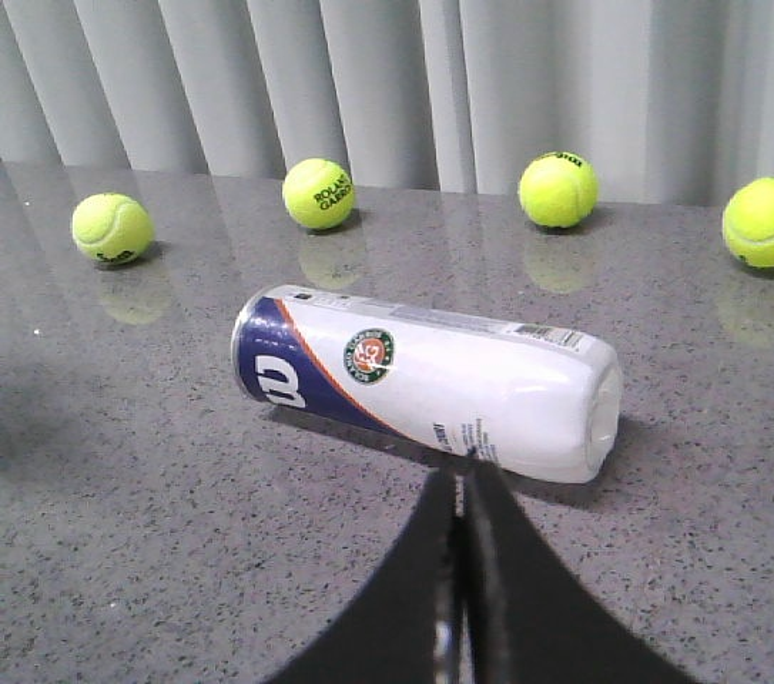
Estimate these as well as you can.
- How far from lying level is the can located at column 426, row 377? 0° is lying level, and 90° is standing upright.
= 0°.
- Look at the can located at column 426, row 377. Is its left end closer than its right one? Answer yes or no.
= No.
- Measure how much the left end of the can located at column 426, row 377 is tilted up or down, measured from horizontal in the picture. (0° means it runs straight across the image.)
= Up by 13°.
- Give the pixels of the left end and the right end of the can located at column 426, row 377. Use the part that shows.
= column 232, row 333 and column 618, row 420
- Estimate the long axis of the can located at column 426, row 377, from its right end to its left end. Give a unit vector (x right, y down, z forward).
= (-0.83, -0.17, 0.53)
